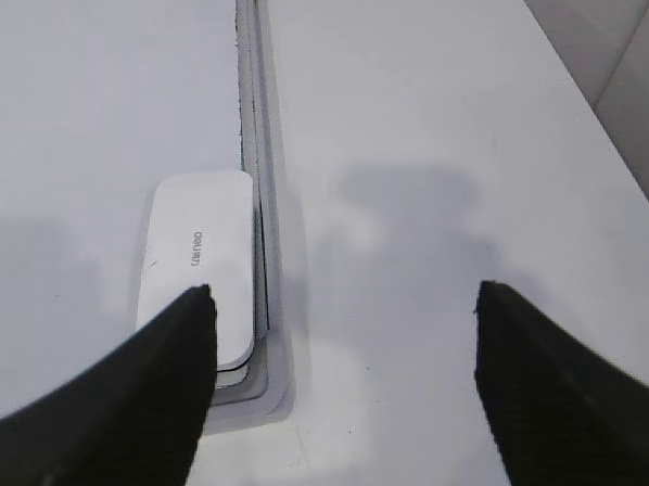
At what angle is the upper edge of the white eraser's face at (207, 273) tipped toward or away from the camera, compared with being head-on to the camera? away from the camera by 28 deg
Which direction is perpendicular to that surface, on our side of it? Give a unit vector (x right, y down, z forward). x=0.04, y=-0.50, z=-0.86
